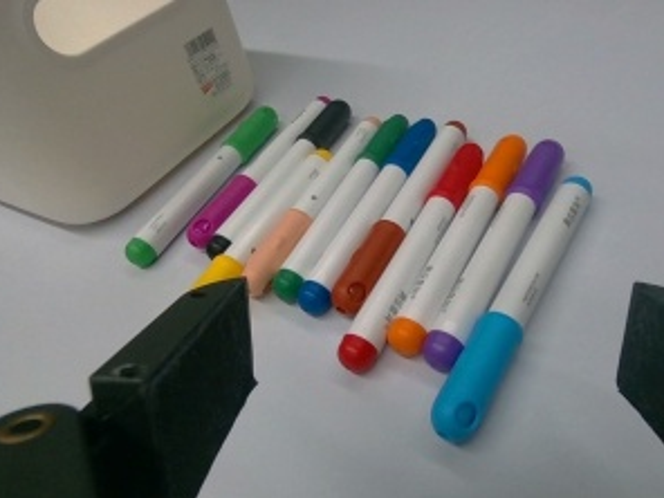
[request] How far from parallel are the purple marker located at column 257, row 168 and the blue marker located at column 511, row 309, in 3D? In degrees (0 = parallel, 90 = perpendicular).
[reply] 6 degrees
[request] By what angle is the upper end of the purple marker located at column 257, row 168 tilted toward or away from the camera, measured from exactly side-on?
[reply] 35 degrees away from the camera
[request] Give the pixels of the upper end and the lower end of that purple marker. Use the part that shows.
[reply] column 326, row 97 and column 189, row 241
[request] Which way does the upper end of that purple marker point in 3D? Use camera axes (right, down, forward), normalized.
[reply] x=0.49, y=-0.69, z=0.53
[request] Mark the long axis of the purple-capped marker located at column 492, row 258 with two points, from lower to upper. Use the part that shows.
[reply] column 431, row 366 and column 557, row 143
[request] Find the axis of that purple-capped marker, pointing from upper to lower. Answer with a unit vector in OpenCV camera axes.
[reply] x=-0.56, y=0.67, z=-0.50
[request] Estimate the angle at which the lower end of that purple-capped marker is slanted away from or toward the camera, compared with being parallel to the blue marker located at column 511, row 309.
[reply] 0 degrees
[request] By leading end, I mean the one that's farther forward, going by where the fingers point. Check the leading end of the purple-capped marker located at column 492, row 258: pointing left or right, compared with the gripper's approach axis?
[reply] right
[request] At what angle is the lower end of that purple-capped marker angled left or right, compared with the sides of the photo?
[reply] 30 degrees left
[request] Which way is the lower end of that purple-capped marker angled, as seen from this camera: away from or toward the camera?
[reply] toward the camera
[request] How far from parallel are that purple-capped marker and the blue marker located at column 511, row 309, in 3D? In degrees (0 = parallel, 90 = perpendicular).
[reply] 2 degrees
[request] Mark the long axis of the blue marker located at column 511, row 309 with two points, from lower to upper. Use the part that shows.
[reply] column 442, row 437 and column 582, row 178
